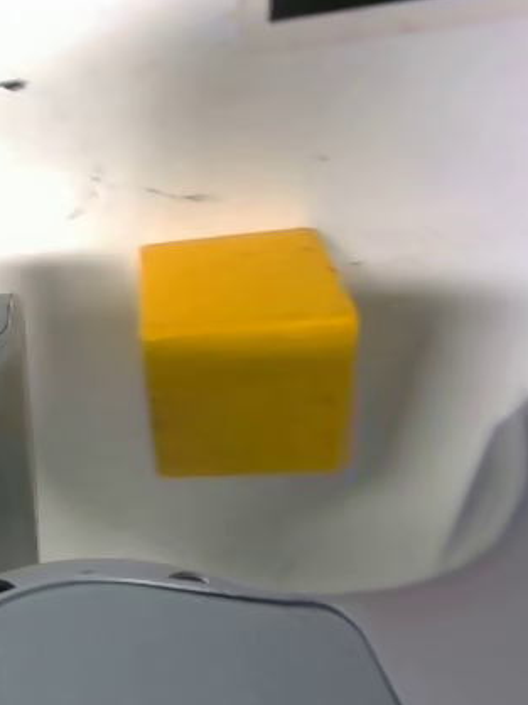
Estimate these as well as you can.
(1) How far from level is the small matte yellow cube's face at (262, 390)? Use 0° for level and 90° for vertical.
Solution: 6°
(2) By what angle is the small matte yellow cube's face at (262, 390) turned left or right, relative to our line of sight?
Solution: right by 11°
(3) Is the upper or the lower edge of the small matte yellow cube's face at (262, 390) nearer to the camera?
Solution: the upper edge
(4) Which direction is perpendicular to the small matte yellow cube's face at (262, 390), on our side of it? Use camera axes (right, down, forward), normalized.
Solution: [0.17, 0.48, -0.86]
